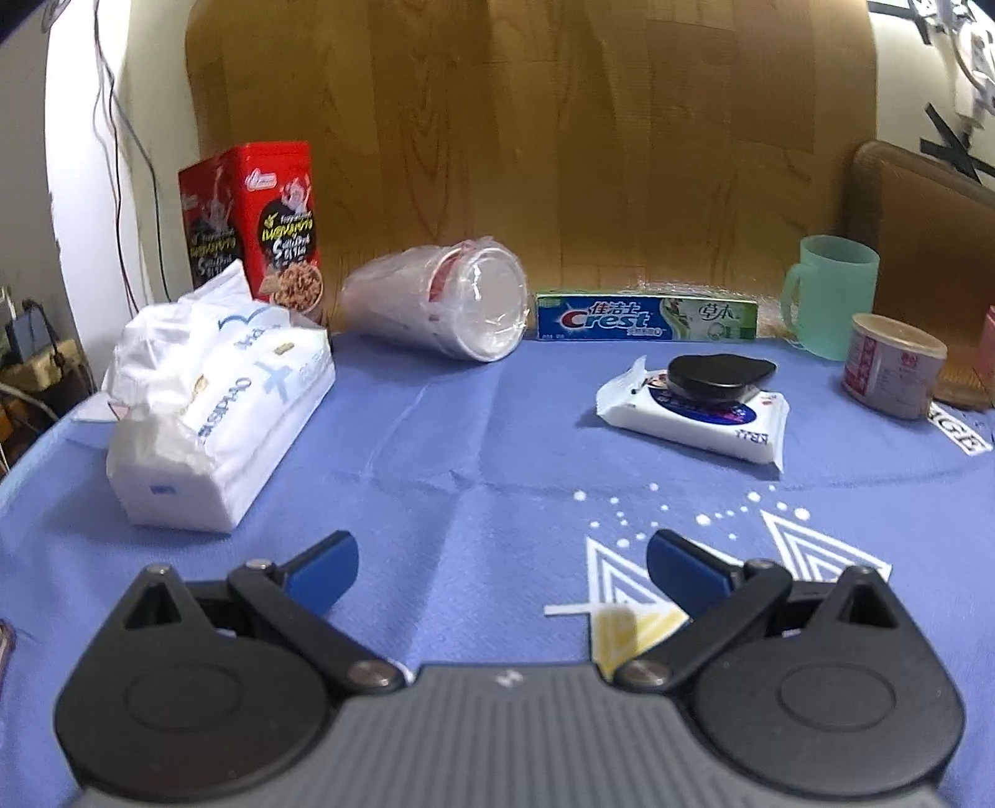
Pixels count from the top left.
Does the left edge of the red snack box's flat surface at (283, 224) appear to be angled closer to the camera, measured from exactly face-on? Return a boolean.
true
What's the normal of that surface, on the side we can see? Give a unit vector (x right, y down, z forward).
x=0.94, y=0.10, z=-0.32
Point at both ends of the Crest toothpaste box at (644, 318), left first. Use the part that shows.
(529, 320) and (758, 320)
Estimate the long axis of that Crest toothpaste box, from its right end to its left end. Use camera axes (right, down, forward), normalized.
x=-0.99, y=0.03, z=0.10
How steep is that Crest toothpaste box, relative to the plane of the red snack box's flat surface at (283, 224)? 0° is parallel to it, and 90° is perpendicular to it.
75 degrees
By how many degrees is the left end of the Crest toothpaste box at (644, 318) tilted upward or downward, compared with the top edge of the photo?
0 degrees
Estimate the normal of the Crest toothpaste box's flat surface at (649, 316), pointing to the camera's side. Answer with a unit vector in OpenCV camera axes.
x=-0.09, y=0.31, z=-0.95
